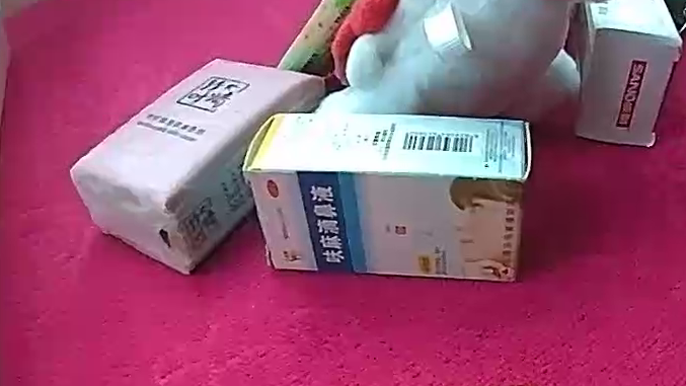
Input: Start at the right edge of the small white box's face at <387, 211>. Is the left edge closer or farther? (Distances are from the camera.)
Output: farther
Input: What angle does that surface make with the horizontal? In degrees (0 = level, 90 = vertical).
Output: 89°
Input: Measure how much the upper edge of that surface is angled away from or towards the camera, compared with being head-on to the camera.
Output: towards by 42°
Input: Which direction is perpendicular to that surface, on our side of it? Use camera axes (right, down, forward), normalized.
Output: [-0.20, 0.64, -0.75]
